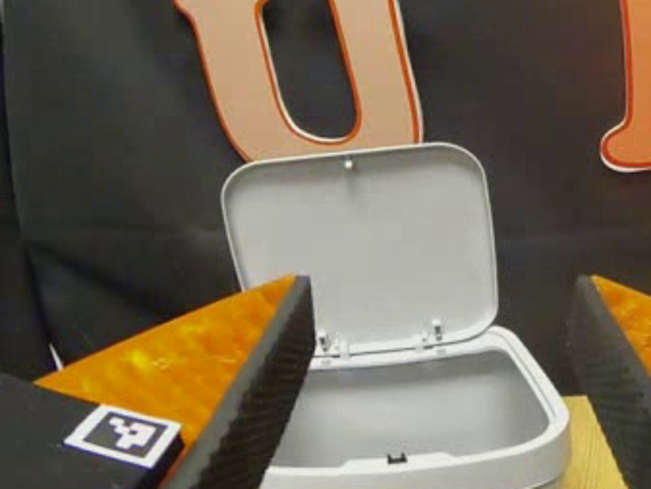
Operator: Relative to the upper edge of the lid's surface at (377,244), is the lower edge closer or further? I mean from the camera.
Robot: Further.
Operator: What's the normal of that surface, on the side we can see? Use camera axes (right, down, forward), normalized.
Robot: (-0.04, 0.45, -0.89)
